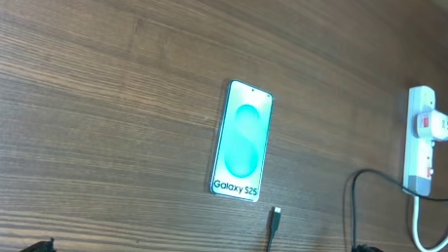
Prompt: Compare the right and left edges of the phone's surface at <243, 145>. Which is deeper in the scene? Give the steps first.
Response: Normal (right, down, forward): [0.49, -0.10, -0.87]
Result: right

